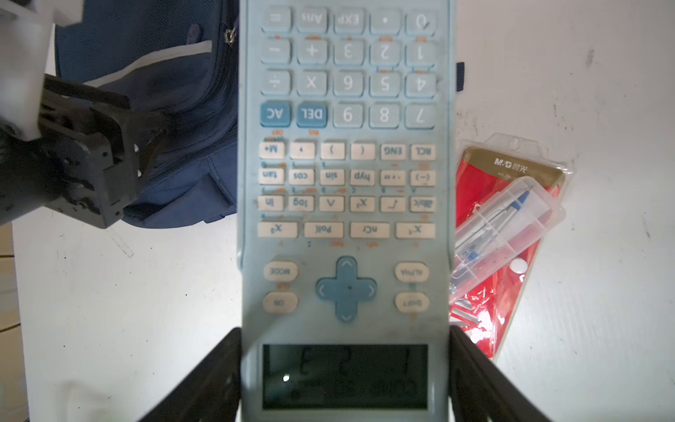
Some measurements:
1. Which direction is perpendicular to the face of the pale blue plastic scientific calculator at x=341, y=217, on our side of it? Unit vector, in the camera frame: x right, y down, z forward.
x=-0.02, y=-0.02, z=-1.00
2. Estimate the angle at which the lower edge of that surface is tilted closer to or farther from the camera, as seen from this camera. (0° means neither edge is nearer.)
0 degrees
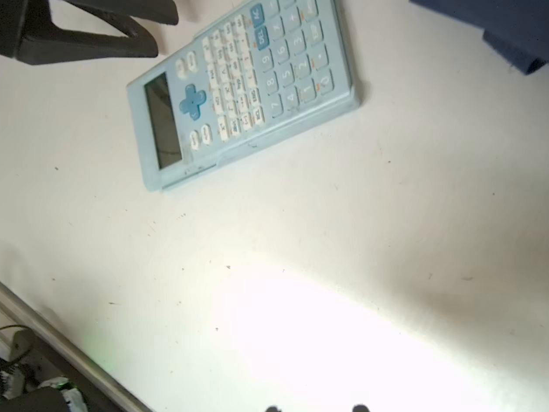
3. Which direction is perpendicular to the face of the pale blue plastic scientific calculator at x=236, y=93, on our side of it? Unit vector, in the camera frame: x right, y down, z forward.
x=-0.52, y=-0.07, z=-0.85
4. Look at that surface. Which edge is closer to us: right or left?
The right edge
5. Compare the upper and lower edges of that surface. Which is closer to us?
The lower edge
